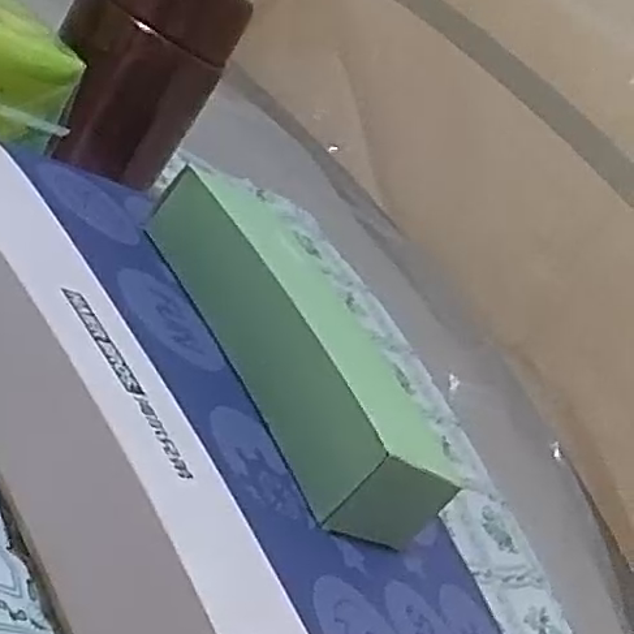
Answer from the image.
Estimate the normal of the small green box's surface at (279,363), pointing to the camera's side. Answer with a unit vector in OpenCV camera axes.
(-0.54, -0.27, -0.80)
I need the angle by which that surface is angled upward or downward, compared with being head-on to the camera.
up by 17 degrees
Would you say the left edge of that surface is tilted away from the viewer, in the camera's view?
yes
